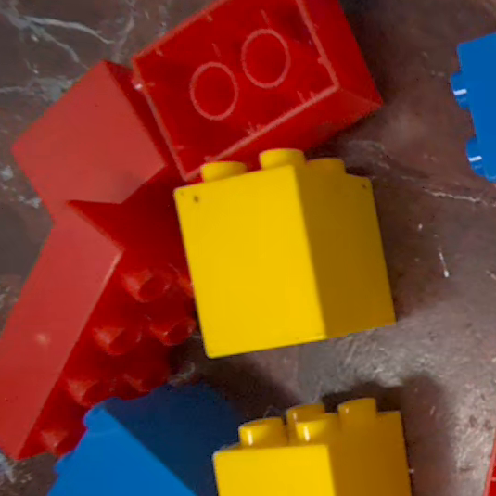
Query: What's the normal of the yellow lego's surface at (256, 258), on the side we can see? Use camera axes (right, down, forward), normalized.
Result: x=-0.64, y=0.01, z=-0.77
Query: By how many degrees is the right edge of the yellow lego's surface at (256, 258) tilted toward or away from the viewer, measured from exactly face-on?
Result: Toward by 39 degrees
